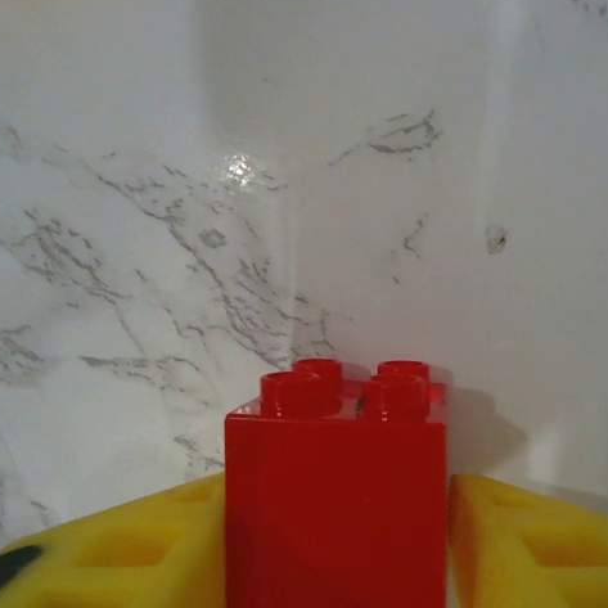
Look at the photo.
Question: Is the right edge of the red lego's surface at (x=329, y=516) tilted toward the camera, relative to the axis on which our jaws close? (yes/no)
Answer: Yes

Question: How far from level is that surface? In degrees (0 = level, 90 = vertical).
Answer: 1°

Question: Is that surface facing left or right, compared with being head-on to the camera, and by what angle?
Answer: 14° left

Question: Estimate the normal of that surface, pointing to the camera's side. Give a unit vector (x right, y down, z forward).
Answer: x=-0.27, y=0.04, z=-0.96

